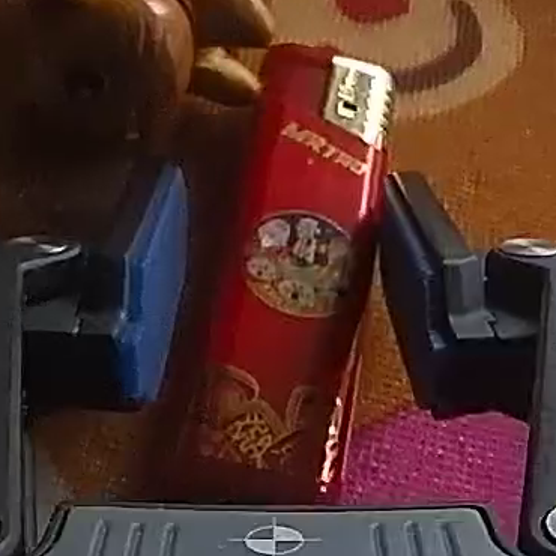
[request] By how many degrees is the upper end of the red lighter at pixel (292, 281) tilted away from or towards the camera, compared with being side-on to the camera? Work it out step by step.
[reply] Ends: upper (327, 47); lower (256, 512)
Axis, lower to upper (right, down, forward): x=0.14, y=-0.90, z=0.42
Result: Away by 26 deg.
